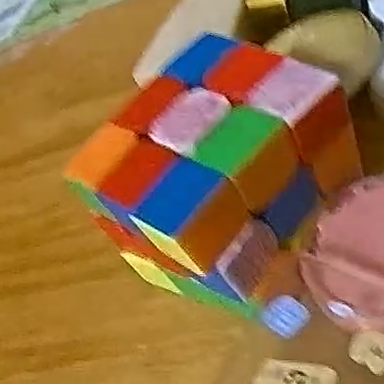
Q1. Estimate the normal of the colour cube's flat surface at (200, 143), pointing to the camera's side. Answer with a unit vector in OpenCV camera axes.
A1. x=-0.41, y=-0.58, z=-0.70

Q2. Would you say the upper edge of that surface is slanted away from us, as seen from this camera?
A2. yes

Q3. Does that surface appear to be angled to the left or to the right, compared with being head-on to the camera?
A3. to the left

